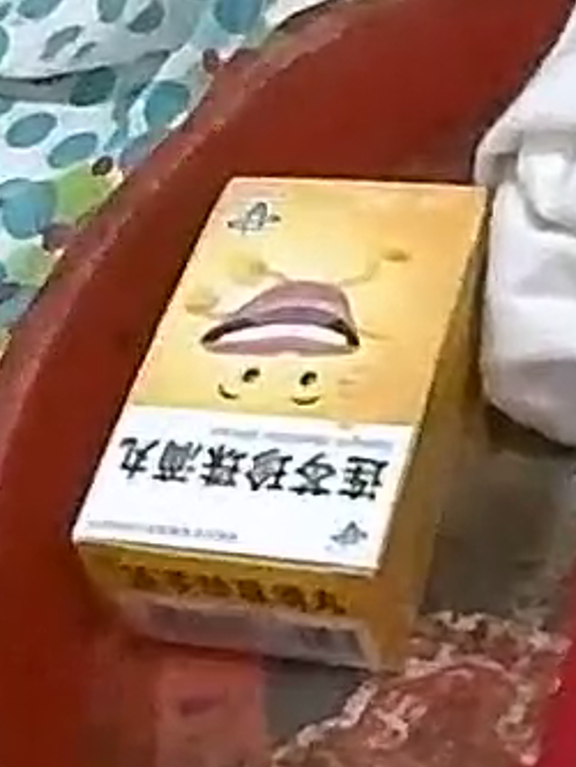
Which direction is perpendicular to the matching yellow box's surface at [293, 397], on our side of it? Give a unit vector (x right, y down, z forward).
[-0.21, -0.66, -0.72]
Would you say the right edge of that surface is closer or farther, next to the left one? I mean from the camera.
Closer
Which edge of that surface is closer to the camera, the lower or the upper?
Lower
